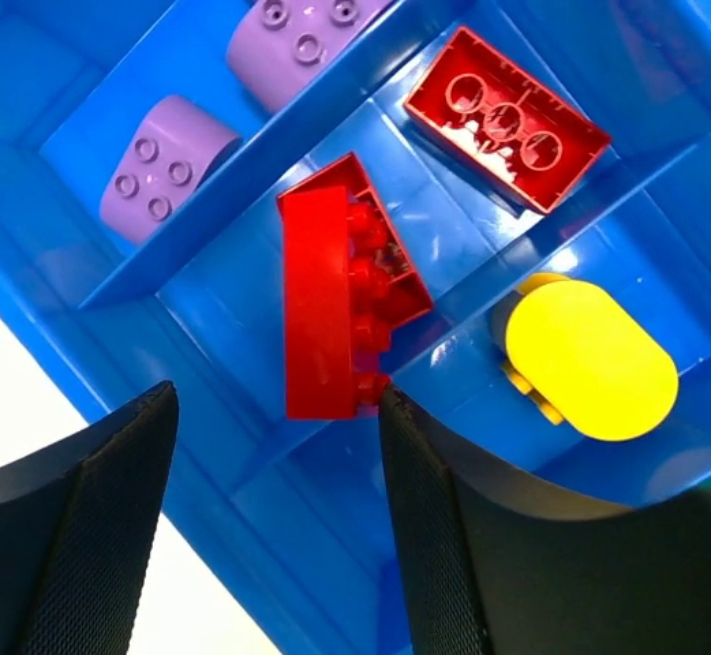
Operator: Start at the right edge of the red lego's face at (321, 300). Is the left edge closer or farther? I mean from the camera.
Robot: farther
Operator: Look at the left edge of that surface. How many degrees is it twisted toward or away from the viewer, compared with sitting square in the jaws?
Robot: away from the viewer by 14°
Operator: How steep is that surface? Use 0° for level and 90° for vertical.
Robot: 14°
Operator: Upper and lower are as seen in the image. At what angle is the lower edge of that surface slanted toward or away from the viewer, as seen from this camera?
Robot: toward the viewer by 6°
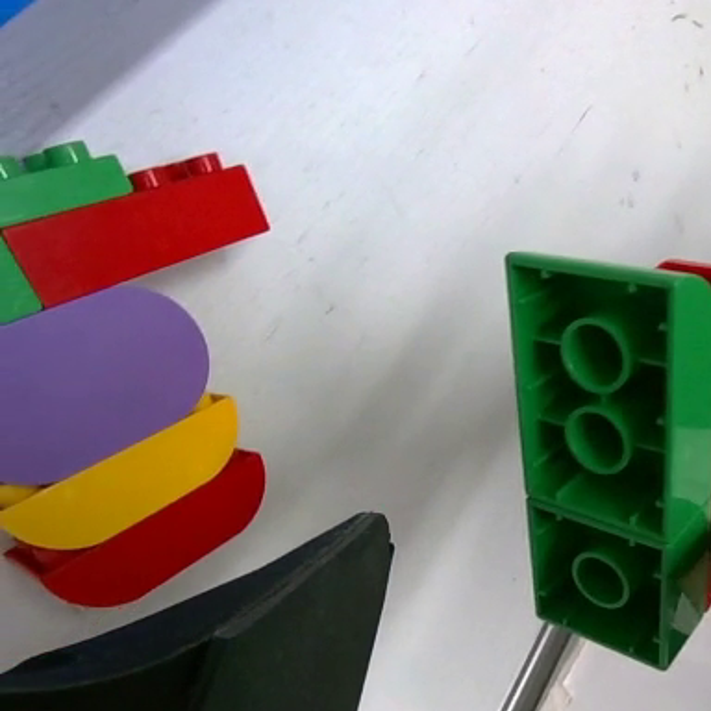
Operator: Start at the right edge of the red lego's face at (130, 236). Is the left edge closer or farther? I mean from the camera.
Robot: closer
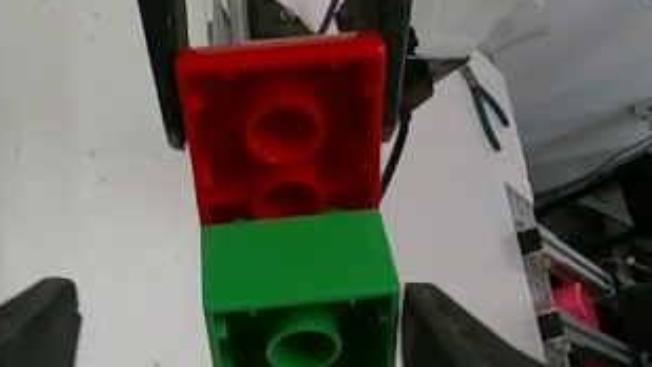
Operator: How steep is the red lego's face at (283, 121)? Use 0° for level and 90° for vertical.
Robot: 74°
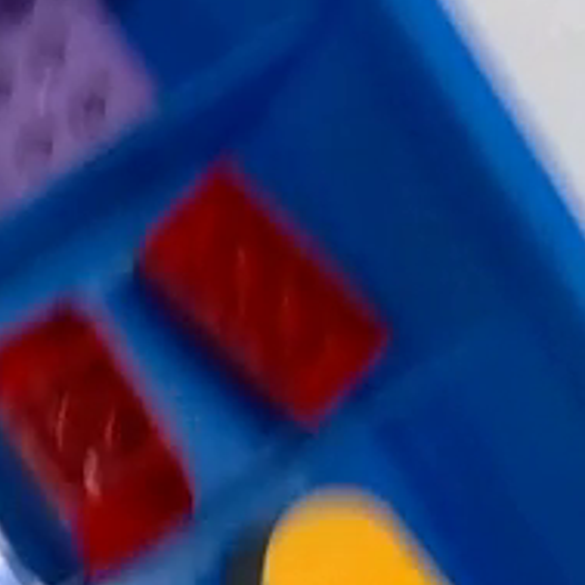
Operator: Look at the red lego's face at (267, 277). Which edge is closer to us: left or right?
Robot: the left edge
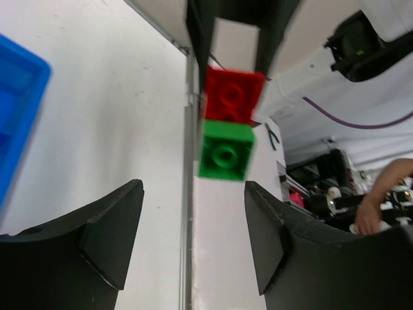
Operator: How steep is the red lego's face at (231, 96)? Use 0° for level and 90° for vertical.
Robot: 69°
